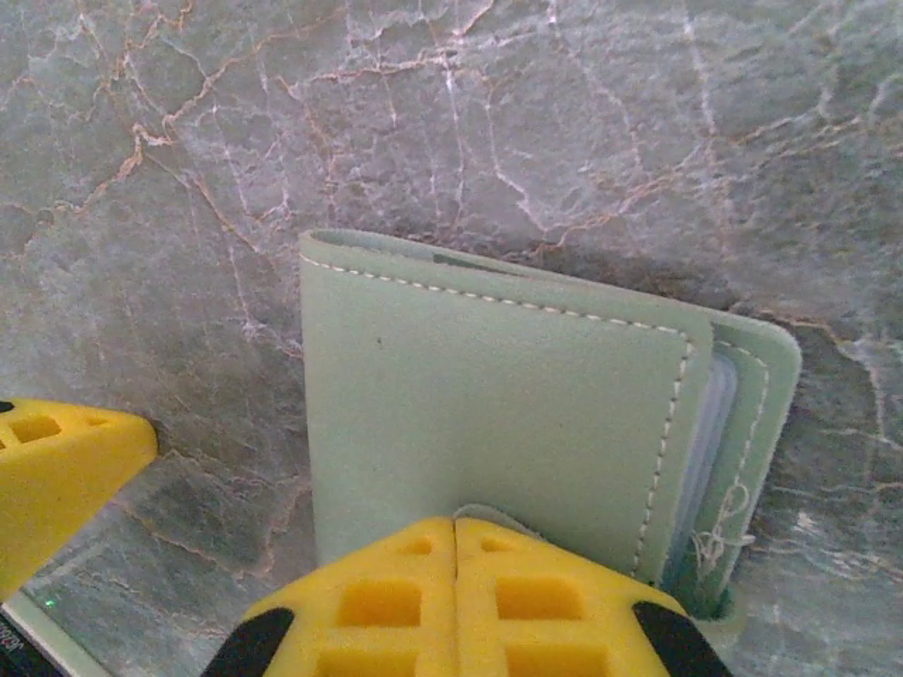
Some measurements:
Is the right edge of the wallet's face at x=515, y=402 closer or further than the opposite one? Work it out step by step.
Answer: Normal (right, down, forward): (-0.48, 0.27, -0.84)
Result: closer
